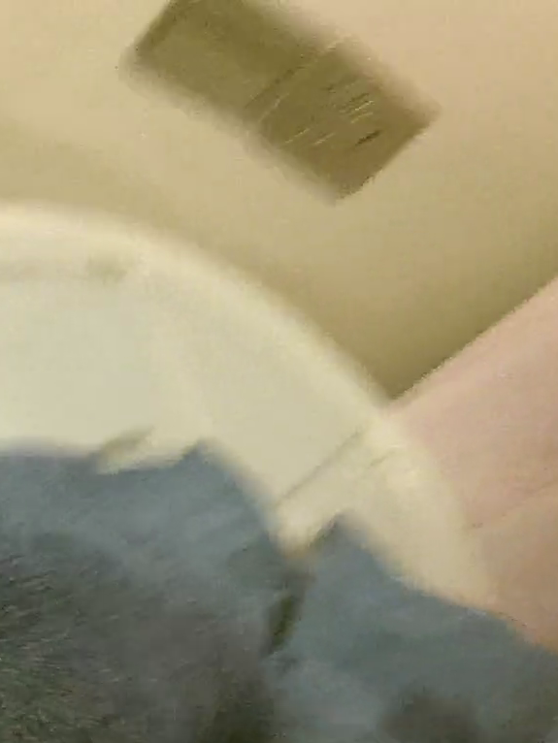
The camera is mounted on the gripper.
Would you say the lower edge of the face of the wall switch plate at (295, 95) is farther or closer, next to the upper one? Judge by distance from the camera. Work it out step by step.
Normal (right, down, forward): [0.07, 0.65, -0.76]
Result: farther
